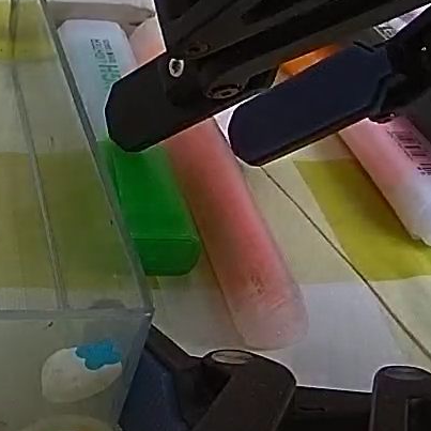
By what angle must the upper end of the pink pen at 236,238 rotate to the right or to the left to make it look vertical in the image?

turn it 24° right

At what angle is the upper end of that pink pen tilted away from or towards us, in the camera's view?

29° away

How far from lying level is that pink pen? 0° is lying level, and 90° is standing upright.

14°

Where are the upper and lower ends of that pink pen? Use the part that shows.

185,129 and 282,348

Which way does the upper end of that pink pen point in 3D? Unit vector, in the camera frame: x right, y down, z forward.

[-0.36, -0.79, 0.50]

